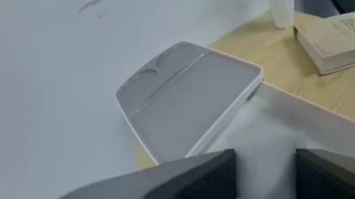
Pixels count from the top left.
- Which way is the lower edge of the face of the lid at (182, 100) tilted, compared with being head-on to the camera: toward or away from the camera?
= toward
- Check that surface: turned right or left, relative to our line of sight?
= left
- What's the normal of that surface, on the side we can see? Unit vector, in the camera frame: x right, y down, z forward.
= [-0.50, -0.59, -0.63]
